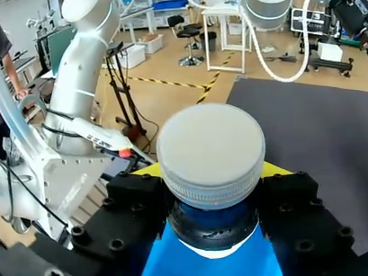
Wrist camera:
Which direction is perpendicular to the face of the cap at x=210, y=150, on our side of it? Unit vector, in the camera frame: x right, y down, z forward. (-0.16, -0.49, -0.85)
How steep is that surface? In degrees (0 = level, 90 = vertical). 12 degrees.
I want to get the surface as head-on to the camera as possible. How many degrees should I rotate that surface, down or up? Turn it down by 26 degrees.
